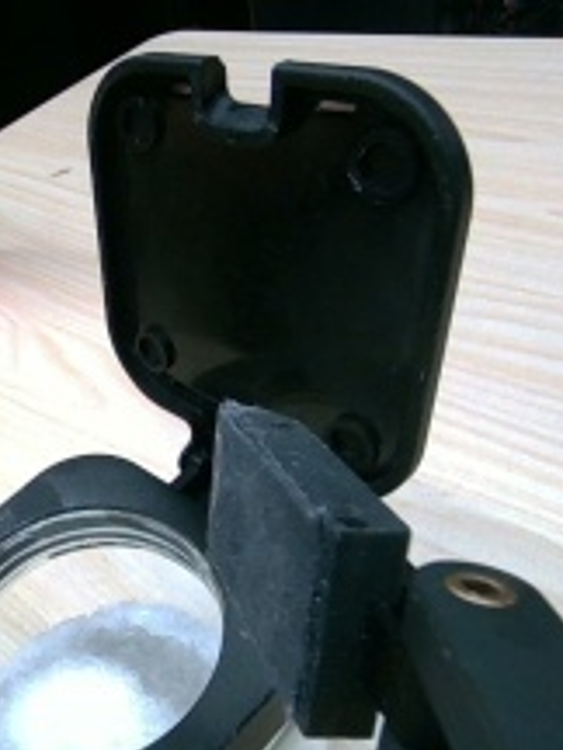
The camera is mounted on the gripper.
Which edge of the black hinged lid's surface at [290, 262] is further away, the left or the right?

The left edge.

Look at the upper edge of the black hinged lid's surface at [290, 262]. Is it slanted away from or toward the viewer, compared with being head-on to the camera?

Toward the viewer.

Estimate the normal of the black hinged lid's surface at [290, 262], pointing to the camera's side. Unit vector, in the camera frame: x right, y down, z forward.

x=-0.63, y=0.43, z=-0.65

